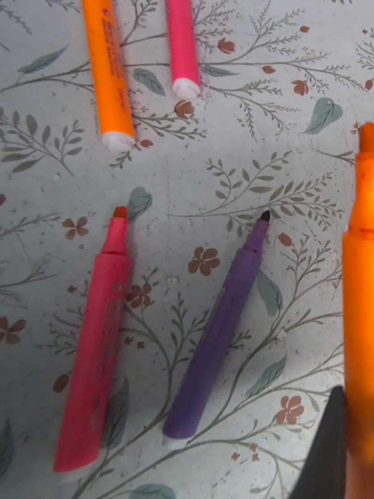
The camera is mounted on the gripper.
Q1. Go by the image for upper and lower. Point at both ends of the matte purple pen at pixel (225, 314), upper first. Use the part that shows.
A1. (268, 210) and (171, 448)

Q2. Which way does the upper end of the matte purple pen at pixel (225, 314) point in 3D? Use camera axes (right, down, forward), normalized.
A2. x=0.39, y=-0.92, z=0.04

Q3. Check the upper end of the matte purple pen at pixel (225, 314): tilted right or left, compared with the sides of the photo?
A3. Right

